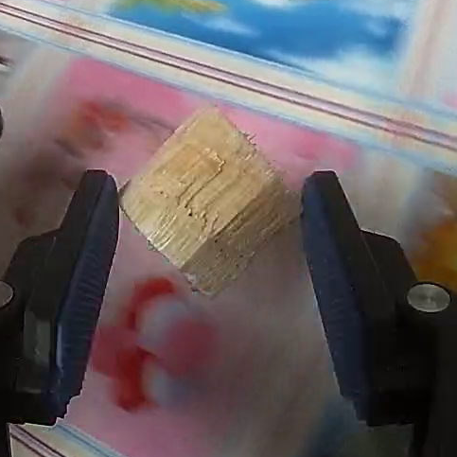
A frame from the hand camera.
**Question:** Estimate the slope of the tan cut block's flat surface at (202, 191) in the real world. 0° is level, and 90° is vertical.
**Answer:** 15 degrees.

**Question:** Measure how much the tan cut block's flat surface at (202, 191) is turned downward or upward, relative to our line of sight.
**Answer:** 7 degrees up.

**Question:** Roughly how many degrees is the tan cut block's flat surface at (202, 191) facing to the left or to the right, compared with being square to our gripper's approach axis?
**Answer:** 13 degrees left.

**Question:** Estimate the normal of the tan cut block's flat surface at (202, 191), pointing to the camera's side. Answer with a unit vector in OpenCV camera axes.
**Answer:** [-0.13, -0.06, -0.99]

